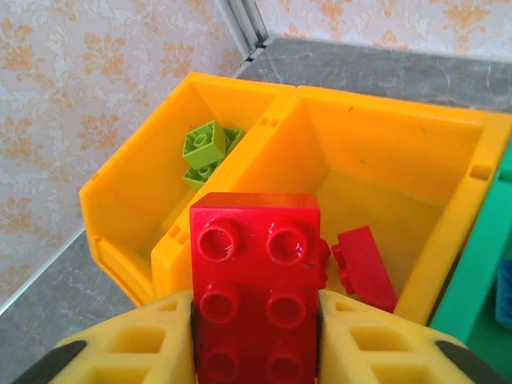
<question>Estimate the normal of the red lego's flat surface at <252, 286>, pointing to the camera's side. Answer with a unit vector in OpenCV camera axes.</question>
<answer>(-0.07, 0.14, -0.99)</answer>
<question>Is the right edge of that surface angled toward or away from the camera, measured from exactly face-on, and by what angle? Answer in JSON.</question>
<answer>{"direction": "toward", "degrees": 5}</answer>
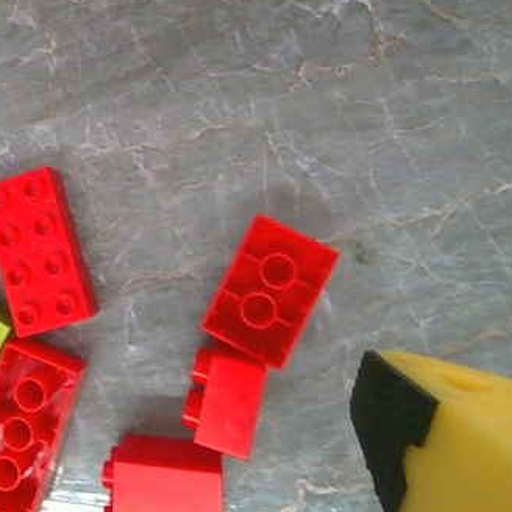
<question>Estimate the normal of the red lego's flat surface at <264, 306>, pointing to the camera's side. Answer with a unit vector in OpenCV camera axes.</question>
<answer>(0.00, -0.03, -1.00)</answer>
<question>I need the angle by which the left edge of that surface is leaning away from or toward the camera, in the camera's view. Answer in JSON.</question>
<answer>{"direction": "toward", "degrees": 1}</answer>
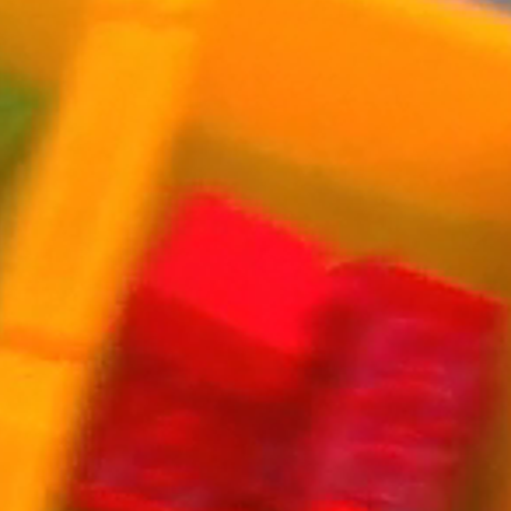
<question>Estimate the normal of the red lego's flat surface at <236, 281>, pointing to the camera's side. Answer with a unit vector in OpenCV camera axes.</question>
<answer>(0.15, -0.50, -0.85)</answer>
